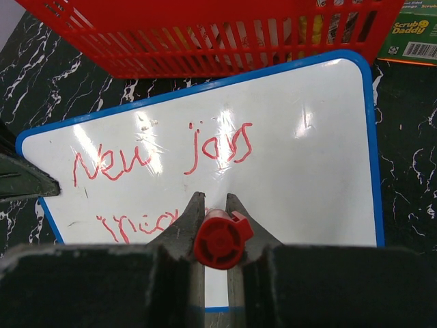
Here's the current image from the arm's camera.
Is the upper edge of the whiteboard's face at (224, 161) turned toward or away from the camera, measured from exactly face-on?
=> Toward
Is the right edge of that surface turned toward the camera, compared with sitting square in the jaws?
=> Yes
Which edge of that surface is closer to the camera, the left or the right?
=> The right edge
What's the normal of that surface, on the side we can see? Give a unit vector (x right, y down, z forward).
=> (-0.19, 0.29, -0.94)
